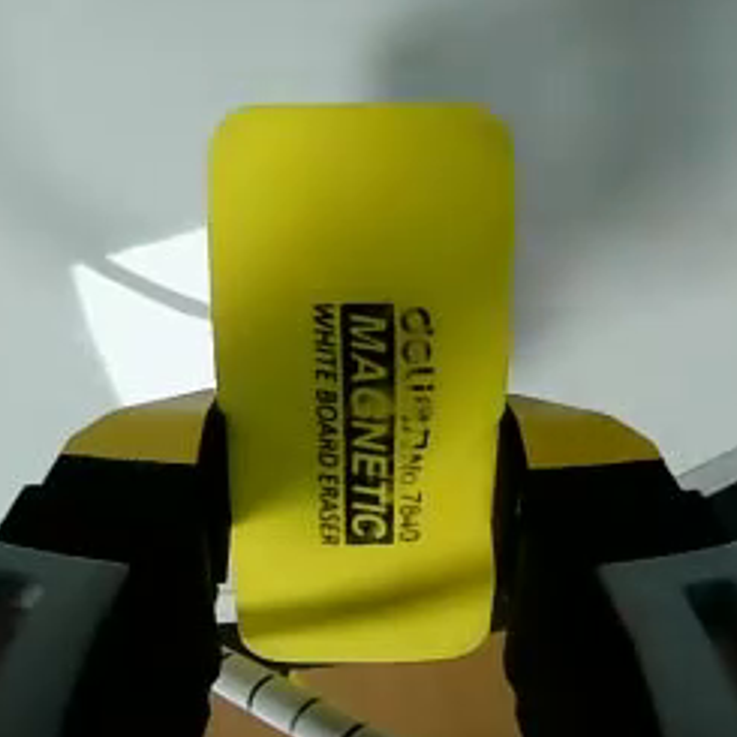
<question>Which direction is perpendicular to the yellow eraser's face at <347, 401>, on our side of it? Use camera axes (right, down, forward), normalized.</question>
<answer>(0.03, 0.26, -0.96)</answer>
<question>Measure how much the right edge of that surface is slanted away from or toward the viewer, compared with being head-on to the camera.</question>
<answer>0°.</answer>
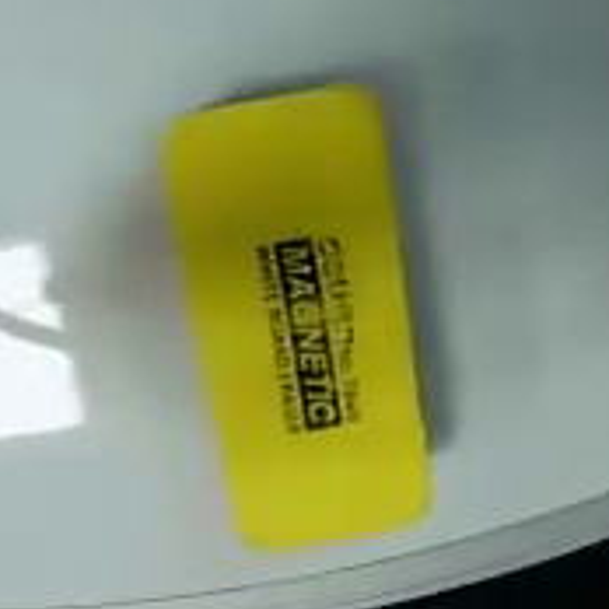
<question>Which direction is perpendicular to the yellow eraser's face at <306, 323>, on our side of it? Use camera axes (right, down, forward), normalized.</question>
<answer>(0.03, 0.22, -0.97)</answer>
